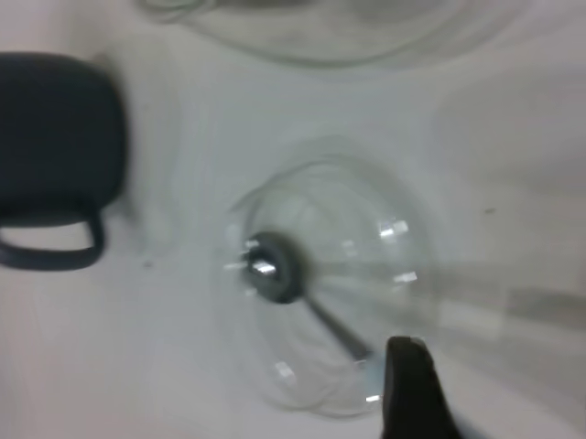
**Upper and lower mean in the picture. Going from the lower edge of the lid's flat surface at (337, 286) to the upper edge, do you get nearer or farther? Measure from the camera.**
Nearer.

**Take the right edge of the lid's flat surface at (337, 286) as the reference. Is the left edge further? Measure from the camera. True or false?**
True.

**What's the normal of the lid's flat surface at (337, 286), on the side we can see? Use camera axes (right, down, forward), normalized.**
[-0.73, 0.08, -0.68]

